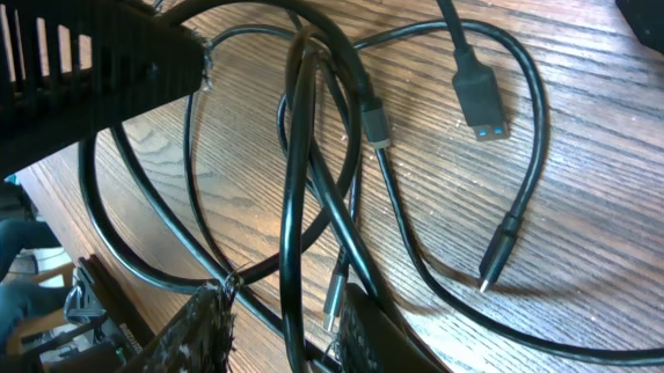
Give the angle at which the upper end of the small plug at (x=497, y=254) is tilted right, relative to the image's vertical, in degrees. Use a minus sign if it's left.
24
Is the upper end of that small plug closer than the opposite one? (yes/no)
yes
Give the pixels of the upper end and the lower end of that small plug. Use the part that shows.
(x=514, y=216) and (x=480, y=292)
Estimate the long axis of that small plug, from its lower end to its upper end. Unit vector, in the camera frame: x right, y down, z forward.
[0.27, -0.92, -0.30]
